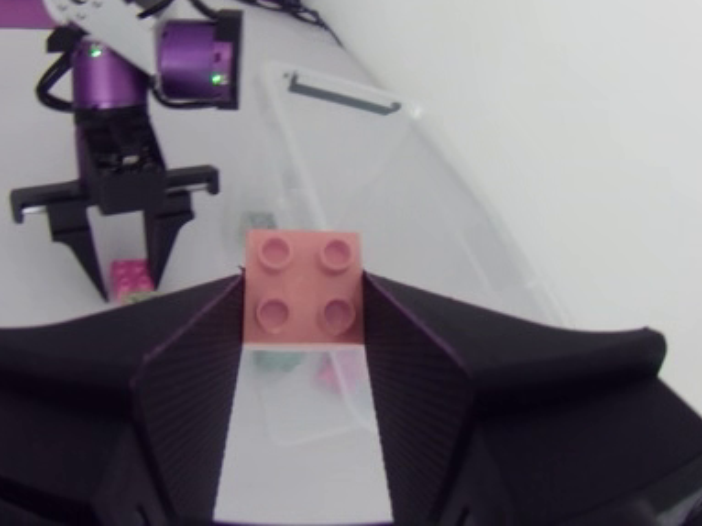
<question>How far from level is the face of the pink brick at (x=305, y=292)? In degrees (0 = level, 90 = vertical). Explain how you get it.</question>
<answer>Normal (right, down, forward): (0.15, -0.16, -0.97)
Up: (0.47, -0.57, -0.68)
Result: 34 deg</answer>
